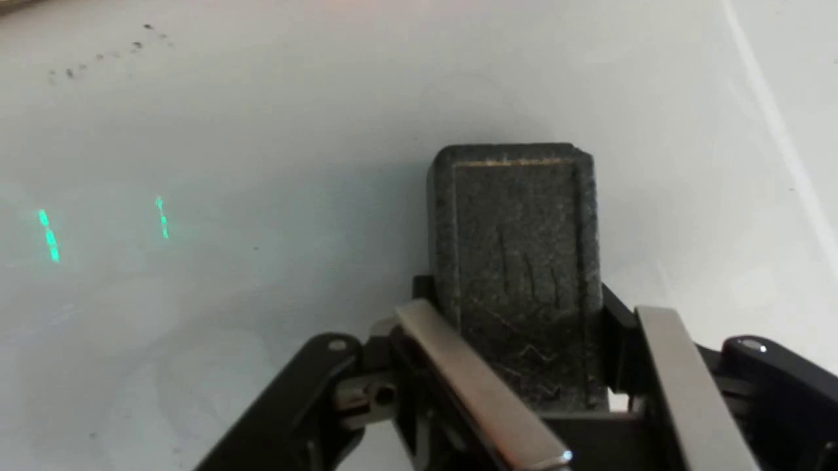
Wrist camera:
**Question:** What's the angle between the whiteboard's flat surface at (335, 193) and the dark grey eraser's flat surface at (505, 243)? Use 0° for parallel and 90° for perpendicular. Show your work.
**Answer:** Normal (right, down, forward): x=0.02, y=-0.06, z=-1.00
Other normal: x=0.05, y=-0.10, z=-0.99
Result: 3 degrees

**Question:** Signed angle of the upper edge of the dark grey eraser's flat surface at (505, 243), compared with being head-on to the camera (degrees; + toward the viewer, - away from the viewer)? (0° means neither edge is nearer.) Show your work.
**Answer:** Normal (right, down, forward): x=0.05, y=-0.10, z=-0.99
Result: -5

